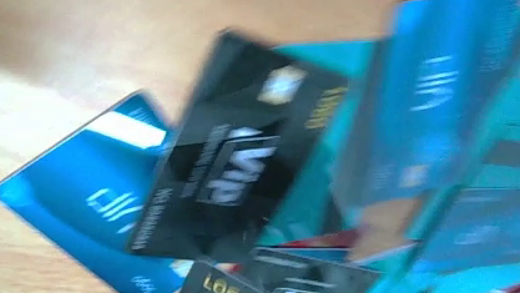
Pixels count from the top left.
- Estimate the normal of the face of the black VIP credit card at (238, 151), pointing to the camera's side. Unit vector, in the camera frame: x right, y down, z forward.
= (0.40, 0.54, -0.74)
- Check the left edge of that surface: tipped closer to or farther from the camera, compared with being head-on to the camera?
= Closer.
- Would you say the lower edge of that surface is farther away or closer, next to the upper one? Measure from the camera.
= Farther away.
